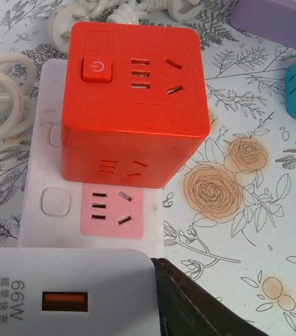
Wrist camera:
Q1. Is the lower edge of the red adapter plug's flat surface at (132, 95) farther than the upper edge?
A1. No

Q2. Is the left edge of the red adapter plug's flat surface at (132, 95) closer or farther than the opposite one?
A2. Closer

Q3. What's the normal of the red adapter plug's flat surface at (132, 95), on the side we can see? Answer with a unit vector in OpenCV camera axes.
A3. x=0.24, y=-0.38, z=-0.89

